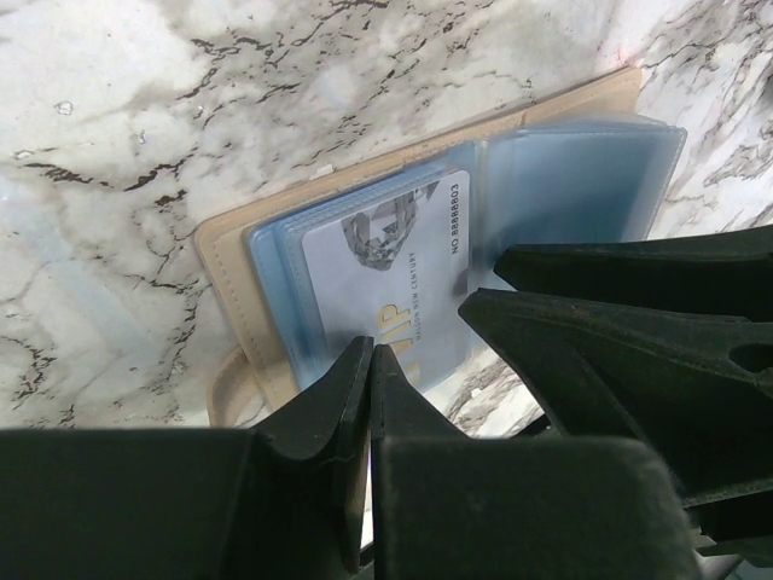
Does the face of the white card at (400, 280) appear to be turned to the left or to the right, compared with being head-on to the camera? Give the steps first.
Normal (right, down, forward): x=0.53, y=0.50, z=-0.68
Result: Right.
